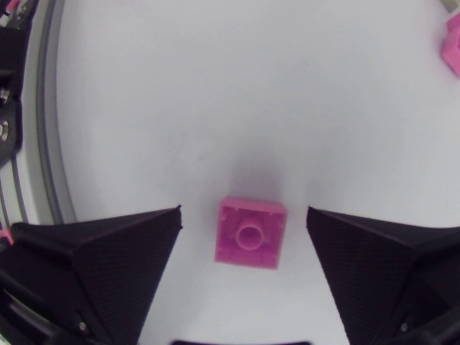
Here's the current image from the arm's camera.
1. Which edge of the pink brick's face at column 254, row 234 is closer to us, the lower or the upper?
upper
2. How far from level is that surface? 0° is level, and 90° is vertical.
5 degrees
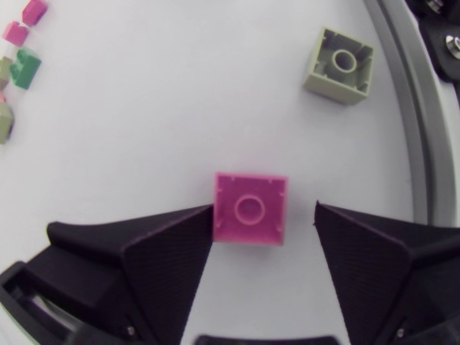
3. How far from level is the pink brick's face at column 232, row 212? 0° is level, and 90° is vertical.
2 degrees
